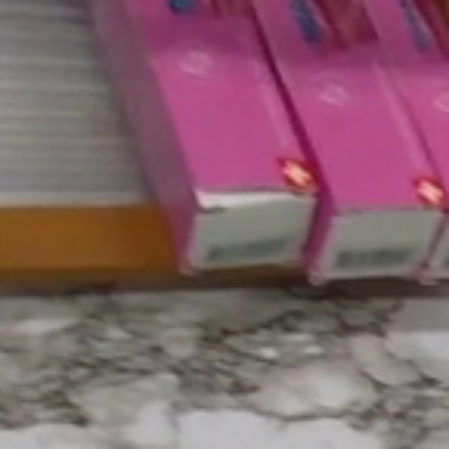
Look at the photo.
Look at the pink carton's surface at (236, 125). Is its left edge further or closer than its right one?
Closer.
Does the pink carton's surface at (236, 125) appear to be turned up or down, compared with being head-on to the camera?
Up.
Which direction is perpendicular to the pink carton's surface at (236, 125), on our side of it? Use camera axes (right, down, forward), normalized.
(0.21, -0.64, -0.74)
